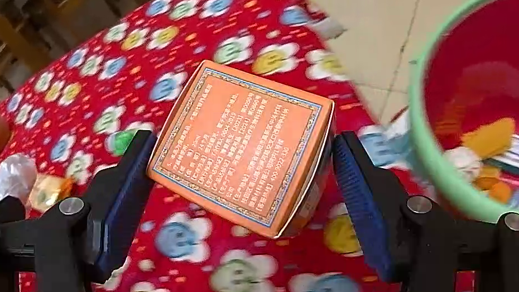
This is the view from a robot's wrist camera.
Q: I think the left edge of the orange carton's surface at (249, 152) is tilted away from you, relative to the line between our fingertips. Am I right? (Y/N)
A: Y
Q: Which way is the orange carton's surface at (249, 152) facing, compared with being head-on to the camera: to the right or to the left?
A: Left
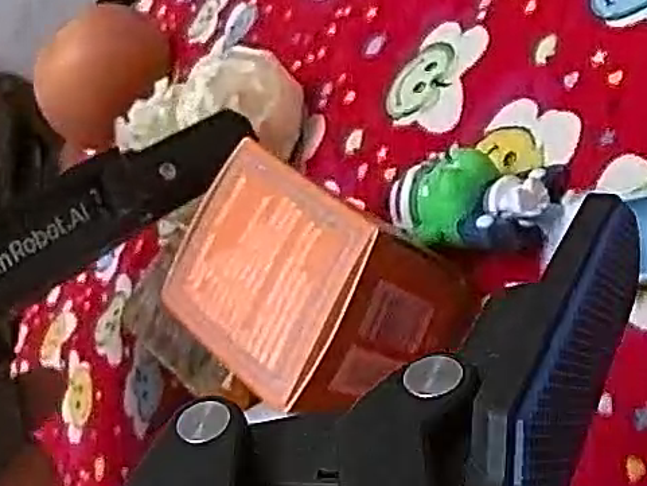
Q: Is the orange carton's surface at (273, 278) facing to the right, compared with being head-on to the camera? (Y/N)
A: N
